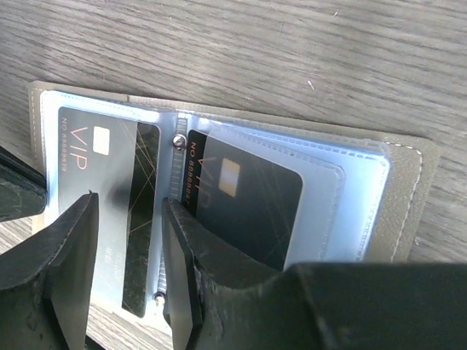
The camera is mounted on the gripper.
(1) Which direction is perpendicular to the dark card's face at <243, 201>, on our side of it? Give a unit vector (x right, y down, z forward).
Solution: x=-0.37, y=0.14, z=-0.92
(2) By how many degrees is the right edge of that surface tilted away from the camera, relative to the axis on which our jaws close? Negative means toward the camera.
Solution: -36
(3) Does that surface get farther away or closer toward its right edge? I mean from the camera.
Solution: Closer.
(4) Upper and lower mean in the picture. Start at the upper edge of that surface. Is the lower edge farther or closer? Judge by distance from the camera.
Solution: Farther.
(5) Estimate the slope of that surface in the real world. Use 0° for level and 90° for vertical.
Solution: 7 deg.
